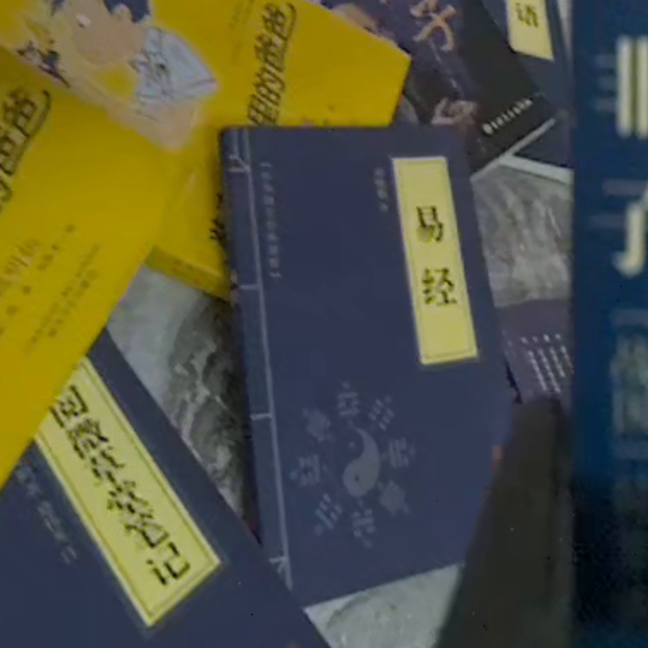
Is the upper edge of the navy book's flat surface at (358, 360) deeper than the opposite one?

yep

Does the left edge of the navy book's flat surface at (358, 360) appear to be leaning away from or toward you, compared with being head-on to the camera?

toward

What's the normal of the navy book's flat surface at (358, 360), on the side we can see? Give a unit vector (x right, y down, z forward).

(0.46, -0.25, -0.85)

